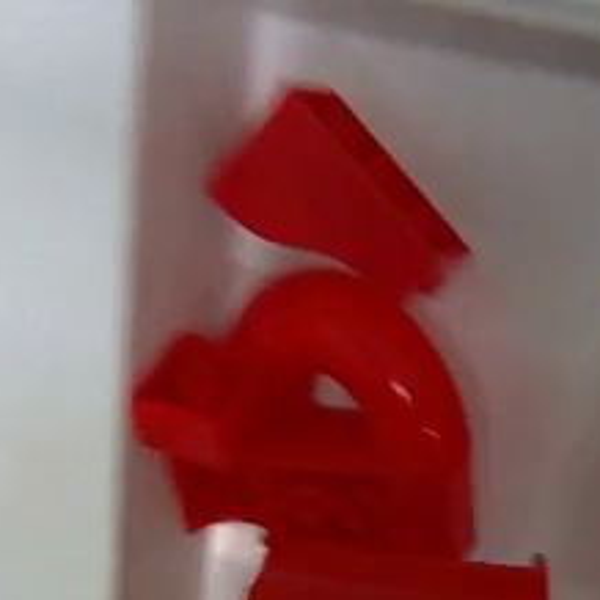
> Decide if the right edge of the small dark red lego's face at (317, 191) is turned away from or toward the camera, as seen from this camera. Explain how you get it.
Normal (right, down, forward): [-0.37, 0.16, -0.92]
Result: Toward.
